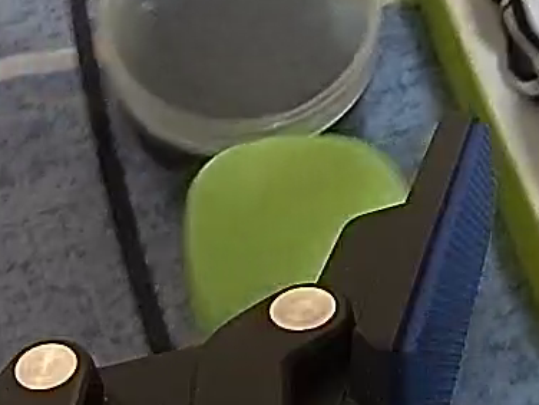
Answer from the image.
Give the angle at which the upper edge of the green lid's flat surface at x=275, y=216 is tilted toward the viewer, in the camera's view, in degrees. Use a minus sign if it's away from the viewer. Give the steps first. Normal (right, down, forward): [-0.07, -0.46, -0.89]
Result: -27
